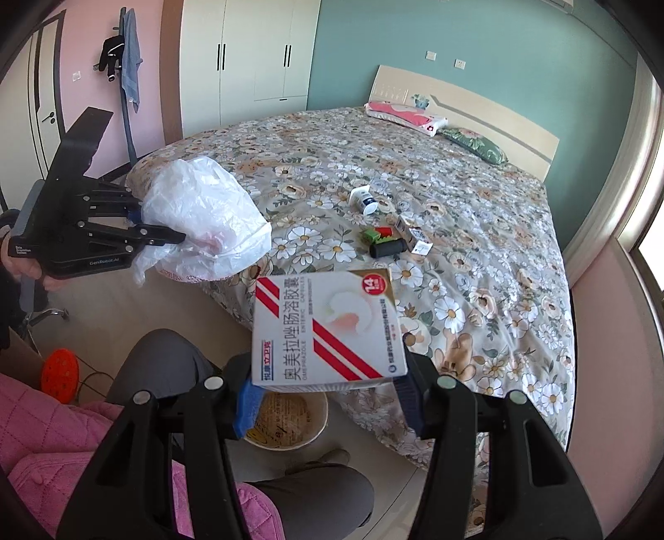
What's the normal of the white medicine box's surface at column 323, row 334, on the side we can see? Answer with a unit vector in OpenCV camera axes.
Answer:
[-0.05, -0.50, -0.87]
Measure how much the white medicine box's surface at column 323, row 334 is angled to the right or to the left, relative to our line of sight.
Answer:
Left by 5 degrees
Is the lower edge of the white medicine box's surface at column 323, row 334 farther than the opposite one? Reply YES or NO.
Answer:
NO
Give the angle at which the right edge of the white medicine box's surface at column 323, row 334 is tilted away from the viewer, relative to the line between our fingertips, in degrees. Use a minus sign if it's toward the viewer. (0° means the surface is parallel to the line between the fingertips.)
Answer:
-4
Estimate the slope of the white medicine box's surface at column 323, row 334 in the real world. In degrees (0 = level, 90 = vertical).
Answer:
18 degrees
